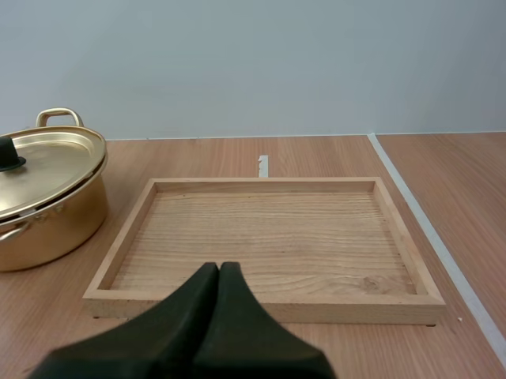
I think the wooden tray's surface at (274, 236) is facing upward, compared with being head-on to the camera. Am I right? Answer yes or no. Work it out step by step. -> Normal (right, down, forward): [-0.04, -0.80, -0.60]
Result: Yes
